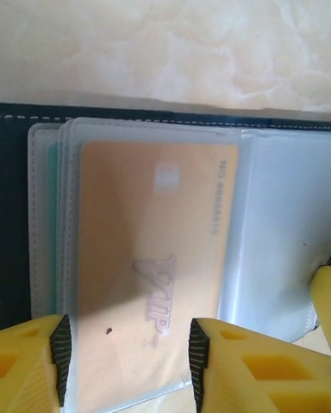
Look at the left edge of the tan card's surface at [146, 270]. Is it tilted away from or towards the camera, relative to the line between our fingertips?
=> Towards the camera
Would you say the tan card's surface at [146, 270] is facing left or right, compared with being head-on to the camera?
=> Right
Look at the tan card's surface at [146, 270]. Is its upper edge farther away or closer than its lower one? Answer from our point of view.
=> Closer
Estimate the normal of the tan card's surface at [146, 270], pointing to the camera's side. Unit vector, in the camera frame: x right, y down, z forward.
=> x=0.55, y=0.22, z=-0.81
